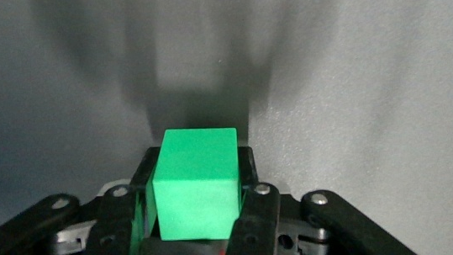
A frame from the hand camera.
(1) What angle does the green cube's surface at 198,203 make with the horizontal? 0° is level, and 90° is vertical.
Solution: 6°
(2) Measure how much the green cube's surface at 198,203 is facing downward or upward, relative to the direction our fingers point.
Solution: downward by 13°
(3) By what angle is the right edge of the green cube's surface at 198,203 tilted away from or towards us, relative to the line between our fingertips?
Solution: 0°
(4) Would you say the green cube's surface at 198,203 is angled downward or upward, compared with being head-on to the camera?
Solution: downward
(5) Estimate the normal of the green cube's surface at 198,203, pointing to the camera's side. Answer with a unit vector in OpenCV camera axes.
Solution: (0.02, 0.50, -0.87)
